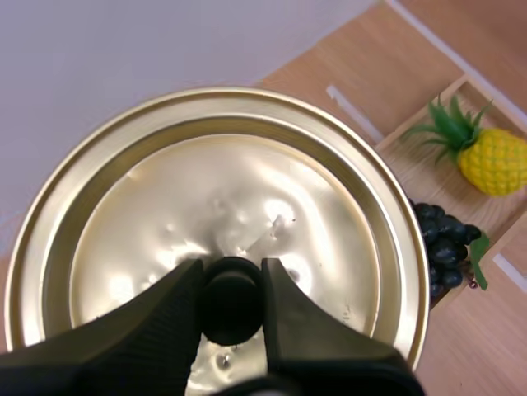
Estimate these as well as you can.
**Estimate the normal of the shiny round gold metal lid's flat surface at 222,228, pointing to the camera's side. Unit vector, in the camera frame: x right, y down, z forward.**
(0.05, -0.12, -0.99)

